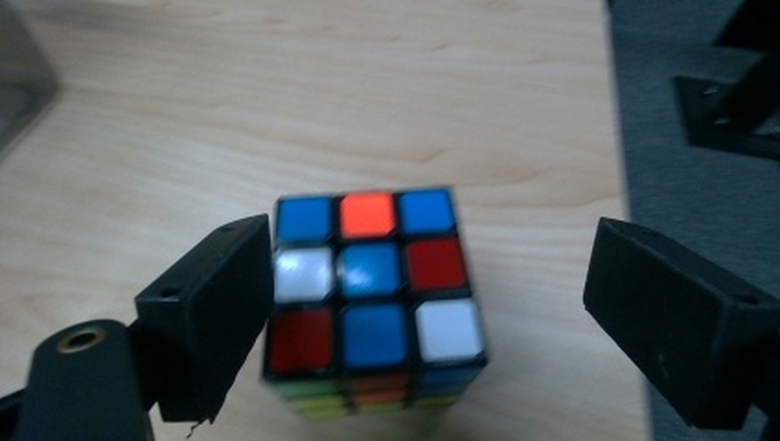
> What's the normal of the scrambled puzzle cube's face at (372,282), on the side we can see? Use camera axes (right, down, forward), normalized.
[0.03, -0.53, -0.85]
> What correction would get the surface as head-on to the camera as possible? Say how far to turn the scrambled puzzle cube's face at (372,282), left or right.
0°
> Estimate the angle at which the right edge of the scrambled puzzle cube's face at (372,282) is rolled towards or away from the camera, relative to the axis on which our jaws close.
Away by 1°
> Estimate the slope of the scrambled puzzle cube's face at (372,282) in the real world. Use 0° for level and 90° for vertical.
2°
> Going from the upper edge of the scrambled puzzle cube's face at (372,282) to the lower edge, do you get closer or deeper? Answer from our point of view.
Closer
